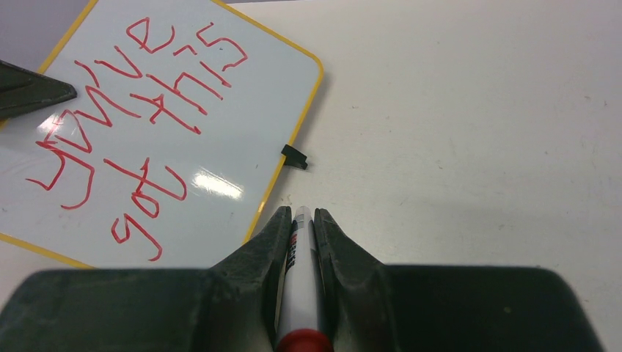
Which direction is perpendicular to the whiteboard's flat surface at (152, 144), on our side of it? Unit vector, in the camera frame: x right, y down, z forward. x=0.25, y=-0.16, z=-0.96
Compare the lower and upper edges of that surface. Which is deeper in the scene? The upper edge.
